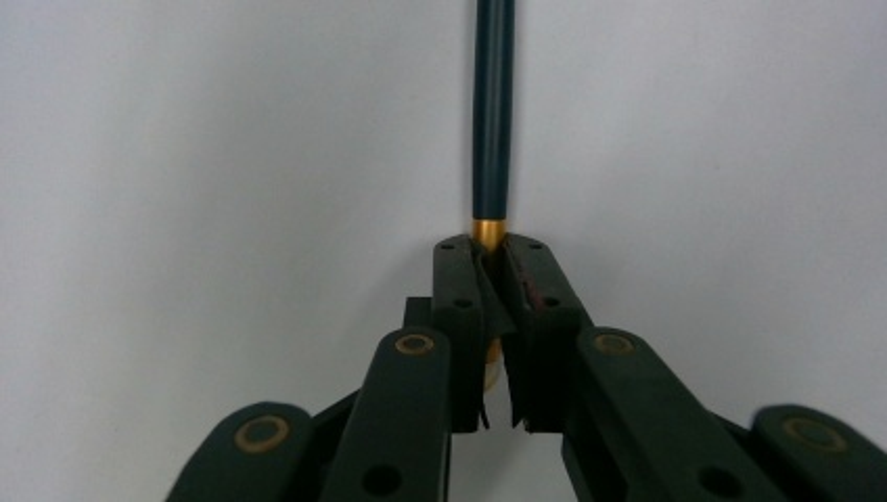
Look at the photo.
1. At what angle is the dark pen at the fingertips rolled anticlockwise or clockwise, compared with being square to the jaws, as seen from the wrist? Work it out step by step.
Ends: upper 496,0; lower 487,251
Axis, lower to upper (right, down, forward): x=0.01, y=-0.96, z=-0.28
Fingers: x=0.00, y=-0.30, z=0.95
Result: 0°.
